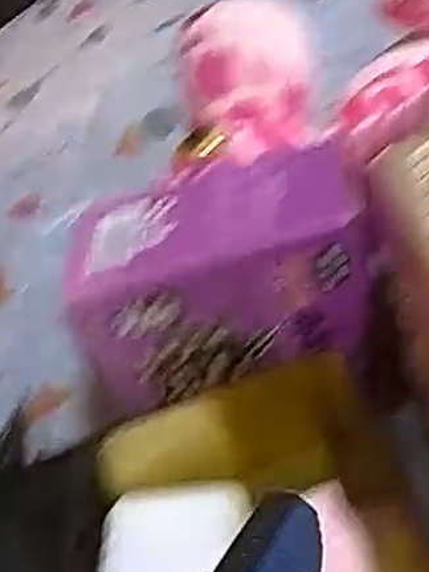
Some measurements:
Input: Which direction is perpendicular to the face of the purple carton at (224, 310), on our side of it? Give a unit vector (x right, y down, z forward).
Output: [-0.01, 0.58, -0.82]
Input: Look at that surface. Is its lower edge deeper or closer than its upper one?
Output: Deeper.
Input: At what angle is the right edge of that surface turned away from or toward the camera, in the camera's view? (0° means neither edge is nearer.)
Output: 0°.
